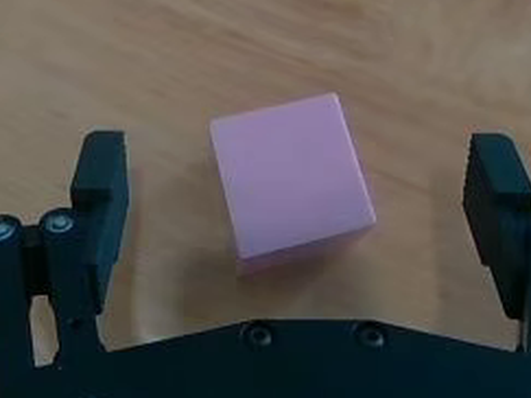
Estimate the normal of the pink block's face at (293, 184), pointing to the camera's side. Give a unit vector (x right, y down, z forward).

(0.02, -0.18, -0.98)

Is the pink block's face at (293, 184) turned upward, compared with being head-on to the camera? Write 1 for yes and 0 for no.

1

